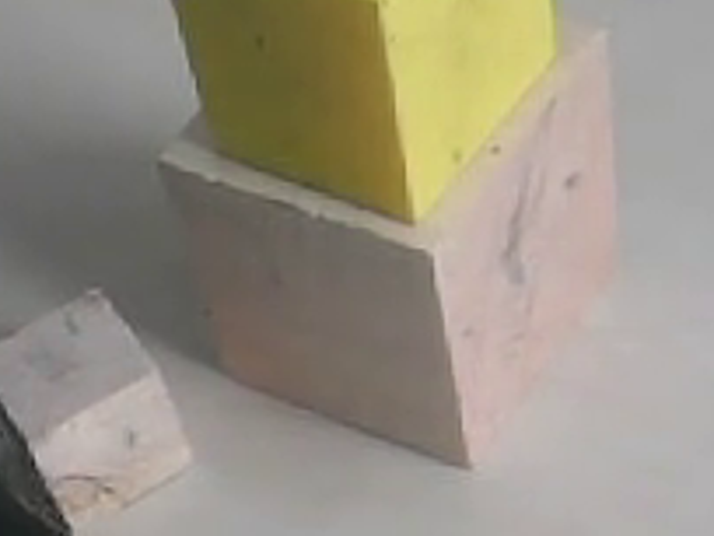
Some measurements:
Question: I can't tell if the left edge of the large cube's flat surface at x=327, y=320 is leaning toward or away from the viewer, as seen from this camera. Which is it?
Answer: away from the viewer

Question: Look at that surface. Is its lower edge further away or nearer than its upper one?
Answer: further away

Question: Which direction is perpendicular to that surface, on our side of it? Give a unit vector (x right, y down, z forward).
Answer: [-0.54, 0.67, -0.52]

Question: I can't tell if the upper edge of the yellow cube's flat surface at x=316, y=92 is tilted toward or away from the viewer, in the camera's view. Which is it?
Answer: toward the viewer

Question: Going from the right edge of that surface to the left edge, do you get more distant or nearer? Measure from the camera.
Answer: more distant

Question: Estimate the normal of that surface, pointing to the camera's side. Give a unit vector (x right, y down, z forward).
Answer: [-0.54, 0.67, -0.52]

